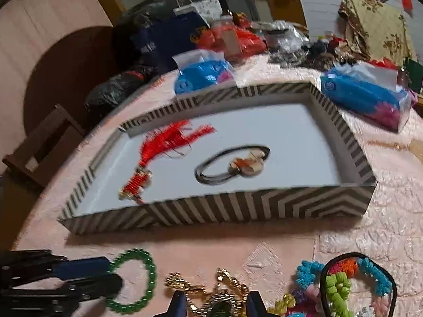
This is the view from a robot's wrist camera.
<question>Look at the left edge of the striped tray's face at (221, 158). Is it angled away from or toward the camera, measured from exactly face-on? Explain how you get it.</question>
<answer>Normal (right, down, forward): x=-0.30, y=-0.76, z=-0.57
Result: Away</answer>
